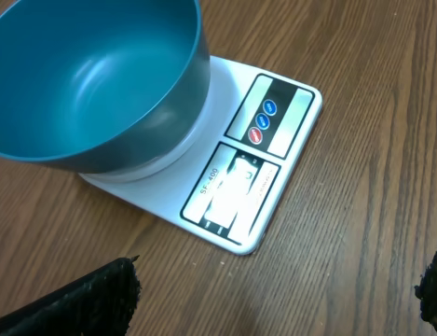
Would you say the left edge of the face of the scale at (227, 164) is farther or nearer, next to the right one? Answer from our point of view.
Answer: Farther
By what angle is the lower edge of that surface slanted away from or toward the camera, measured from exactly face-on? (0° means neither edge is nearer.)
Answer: 22° toward
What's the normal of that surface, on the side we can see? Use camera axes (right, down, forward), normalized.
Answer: x=-0.25, y=-0.35, z=-0.90
